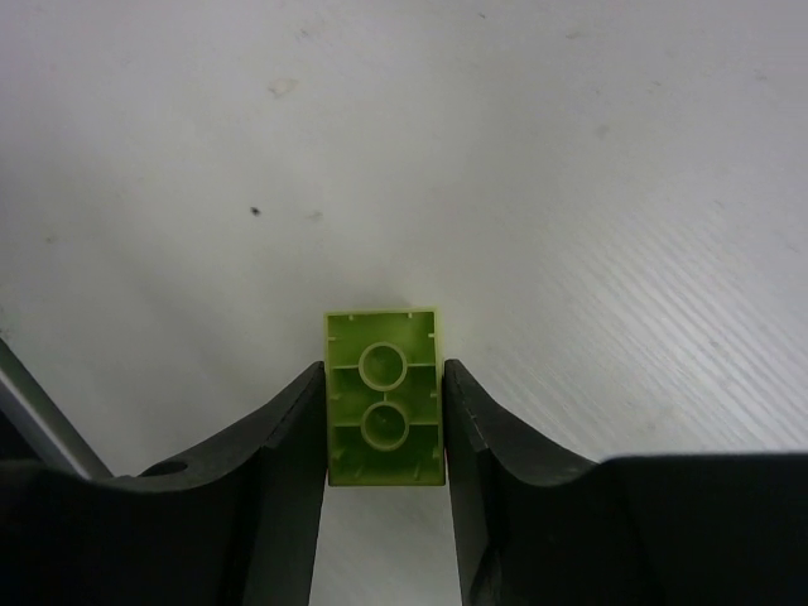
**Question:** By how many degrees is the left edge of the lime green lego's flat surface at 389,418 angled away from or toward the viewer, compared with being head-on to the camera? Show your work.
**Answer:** Normal (right, down, forward): (-0.01, -0.16, -0.99)
Result: 2° away.

